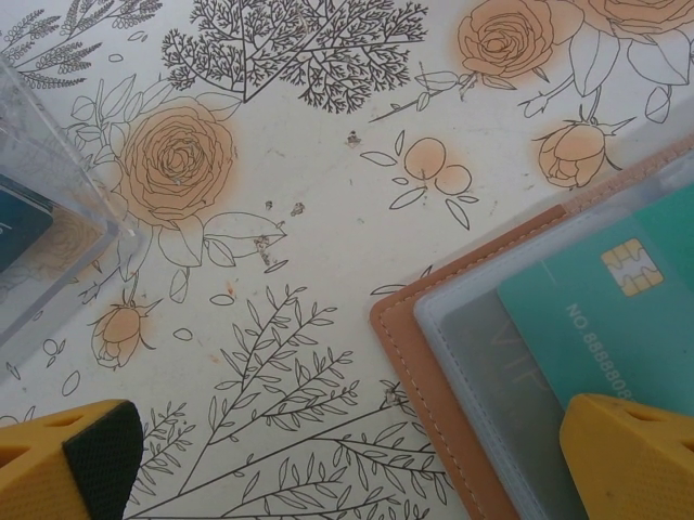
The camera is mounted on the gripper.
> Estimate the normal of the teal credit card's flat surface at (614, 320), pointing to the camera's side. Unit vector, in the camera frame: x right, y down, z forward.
x=-0.18, y=-0.14, z=-0.97
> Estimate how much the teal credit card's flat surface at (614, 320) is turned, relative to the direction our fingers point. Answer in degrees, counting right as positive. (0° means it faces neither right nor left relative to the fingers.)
-11
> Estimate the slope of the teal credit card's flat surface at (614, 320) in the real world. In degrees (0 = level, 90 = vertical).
1 degree.
